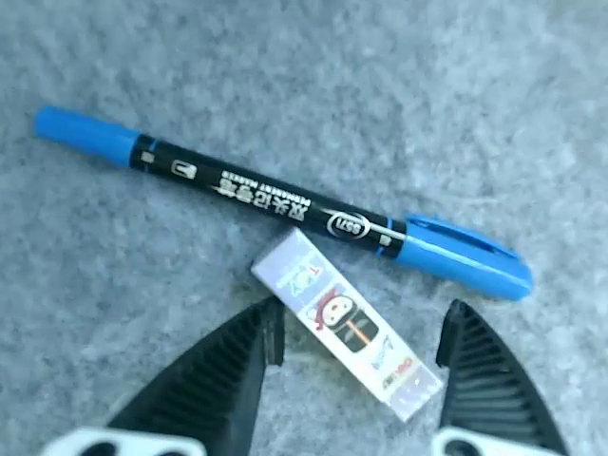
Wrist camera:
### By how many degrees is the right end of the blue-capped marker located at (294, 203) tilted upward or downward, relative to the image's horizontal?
down by 18 degrees

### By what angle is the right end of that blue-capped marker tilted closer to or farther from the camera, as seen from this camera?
farther by 2 degrees

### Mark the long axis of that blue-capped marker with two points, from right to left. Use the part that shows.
(534, 283) and (35, 117)

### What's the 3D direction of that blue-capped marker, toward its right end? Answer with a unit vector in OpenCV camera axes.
x=0.95, y=0.31, z=0.07

